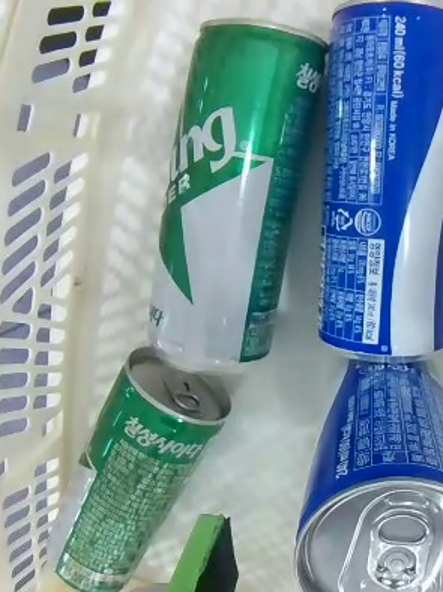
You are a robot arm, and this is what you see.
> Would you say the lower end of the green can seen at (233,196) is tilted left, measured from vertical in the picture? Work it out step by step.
Ends: lower (206,371); upper (270,23)
Result: yes
